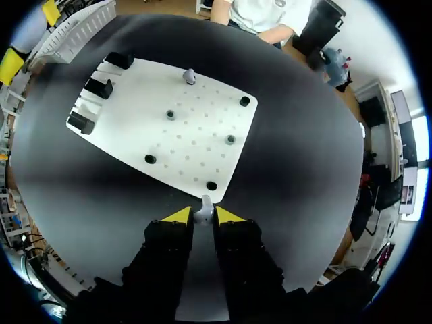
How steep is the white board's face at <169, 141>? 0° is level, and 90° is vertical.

0 degrees

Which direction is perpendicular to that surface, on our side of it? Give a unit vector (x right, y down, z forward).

x=0.15, y=-0.06, z=-0.99

